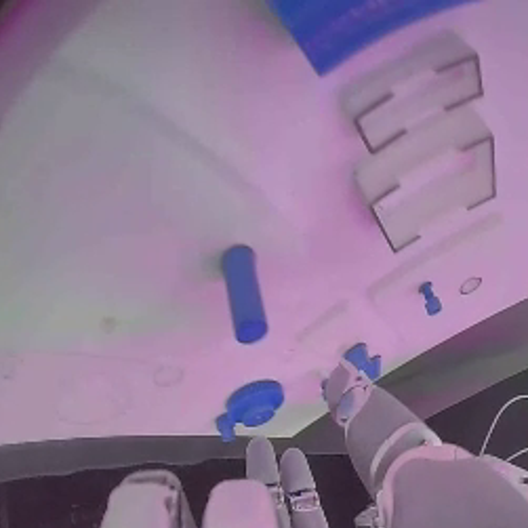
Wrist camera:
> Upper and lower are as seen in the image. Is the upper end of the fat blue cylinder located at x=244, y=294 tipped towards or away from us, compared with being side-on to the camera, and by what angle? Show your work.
Ends: upper x=234, y=246; lower x=254, y=342
Axis, lower to upper (right, down, forward): x=-0.21, y=-0.64, z=0.74
Result: Away by 45°
